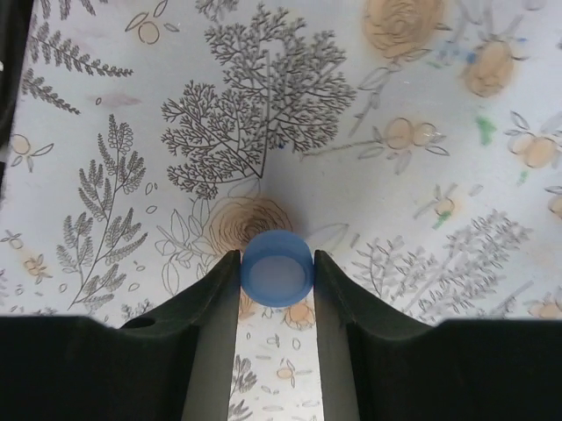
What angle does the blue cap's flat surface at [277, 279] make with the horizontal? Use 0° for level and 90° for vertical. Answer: 5 deg
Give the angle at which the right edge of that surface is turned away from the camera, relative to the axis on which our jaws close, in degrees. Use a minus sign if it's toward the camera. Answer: 0
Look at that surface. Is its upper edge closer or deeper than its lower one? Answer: closer
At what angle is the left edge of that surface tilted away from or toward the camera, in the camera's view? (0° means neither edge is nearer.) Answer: away by 1 deg
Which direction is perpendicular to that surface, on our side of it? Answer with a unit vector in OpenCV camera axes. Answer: [0.00, 0.37, -0.93]
